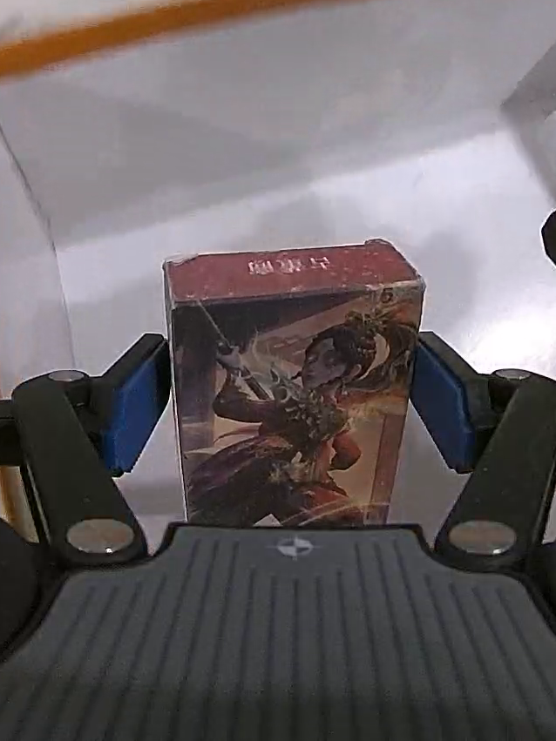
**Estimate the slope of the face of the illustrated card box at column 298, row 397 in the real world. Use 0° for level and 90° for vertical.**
48°

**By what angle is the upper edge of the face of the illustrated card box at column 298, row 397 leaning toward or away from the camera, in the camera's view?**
toward by 33°

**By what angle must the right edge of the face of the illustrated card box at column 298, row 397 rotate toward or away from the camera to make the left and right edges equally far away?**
turn it toward the camera by 12°

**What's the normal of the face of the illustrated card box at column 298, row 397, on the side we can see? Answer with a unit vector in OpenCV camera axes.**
(0.15, 0.50, -0.85)

